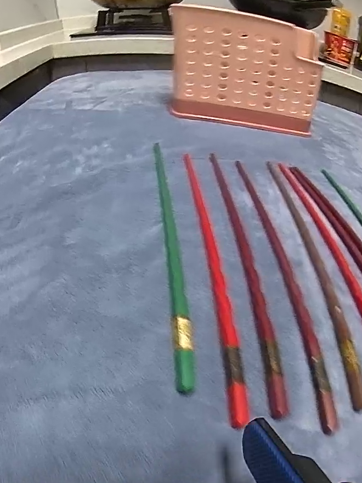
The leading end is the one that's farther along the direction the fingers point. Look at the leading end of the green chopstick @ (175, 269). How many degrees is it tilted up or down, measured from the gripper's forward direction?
Up by 39°.
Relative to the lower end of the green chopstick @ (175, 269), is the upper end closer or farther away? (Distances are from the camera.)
Farther away.
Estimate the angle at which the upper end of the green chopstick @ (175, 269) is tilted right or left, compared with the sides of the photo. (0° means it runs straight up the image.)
Left by 7°.
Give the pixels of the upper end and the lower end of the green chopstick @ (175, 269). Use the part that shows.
(155, 145) and (186, 395)
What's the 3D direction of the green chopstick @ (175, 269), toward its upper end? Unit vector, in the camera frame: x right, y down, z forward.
x=-0.10, y=-0.65, z=0.75
